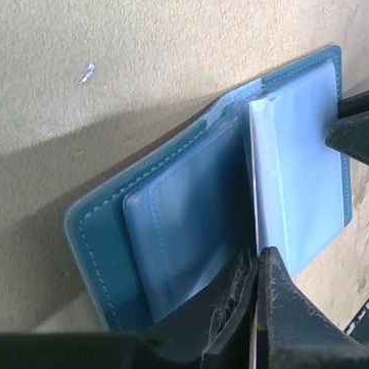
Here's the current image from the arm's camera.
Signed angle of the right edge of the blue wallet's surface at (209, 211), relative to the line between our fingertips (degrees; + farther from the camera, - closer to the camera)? 50
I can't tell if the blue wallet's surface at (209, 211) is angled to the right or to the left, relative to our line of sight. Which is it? To the right
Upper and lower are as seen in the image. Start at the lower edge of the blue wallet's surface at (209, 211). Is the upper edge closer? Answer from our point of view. Yes
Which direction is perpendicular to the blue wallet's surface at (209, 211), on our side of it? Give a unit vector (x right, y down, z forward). [0.62, 0.23, -0.75]
